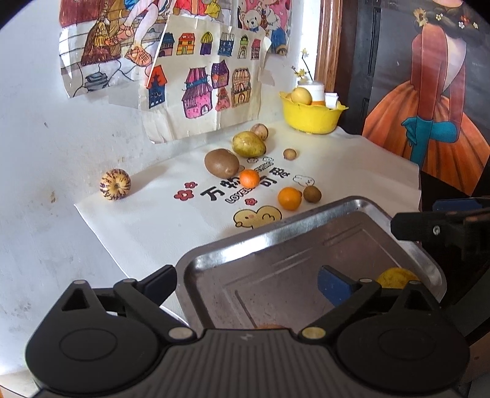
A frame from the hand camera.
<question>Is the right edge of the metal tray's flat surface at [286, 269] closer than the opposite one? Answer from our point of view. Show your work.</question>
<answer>Normal (right, down, forward): [0.08, -0.79, -0.61]
Result: nope</answer>
